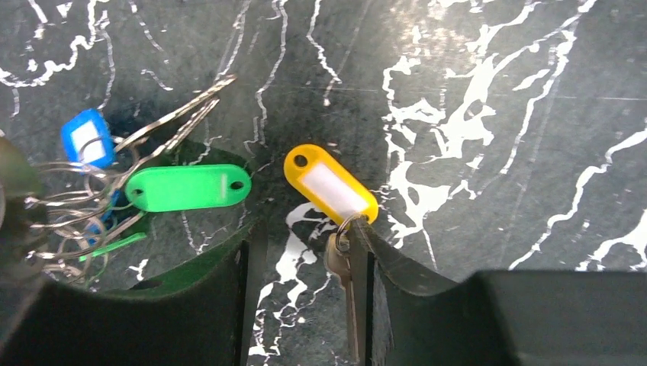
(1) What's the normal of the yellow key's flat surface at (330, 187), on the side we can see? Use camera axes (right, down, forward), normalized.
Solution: (-0.04, 0.35, -0.94)
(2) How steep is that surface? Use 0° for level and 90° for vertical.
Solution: 4°
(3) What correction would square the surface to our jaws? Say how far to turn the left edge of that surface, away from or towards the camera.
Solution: turn it 3° towards the camera
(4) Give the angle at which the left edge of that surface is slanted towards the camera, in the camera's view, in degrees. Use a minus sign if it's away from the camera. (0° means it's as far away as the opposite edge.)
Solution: -1
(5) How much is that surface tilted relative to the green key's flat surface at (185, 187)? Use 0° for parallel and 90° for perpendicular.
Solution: 21°
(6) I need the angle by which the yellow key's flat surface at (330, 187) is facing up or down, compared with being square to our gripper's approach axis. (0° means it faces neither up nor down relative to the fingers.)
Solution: 29° up
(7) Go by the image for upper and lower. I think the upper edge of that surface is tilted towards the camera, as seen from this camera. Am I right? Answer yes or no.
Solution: yes
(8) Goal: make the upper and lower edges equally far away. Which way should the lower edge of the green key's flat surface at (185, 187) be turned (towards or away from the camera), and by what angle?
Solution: turn it 20° towards the camera
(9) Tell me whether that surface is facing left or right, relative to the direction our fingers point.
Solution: right
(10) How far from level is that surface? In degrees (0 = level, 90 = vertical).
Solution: 23°
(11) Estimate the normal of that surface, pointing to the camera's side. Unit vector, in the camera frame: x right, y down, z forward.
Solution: (0.31, 0.33, -0.89)
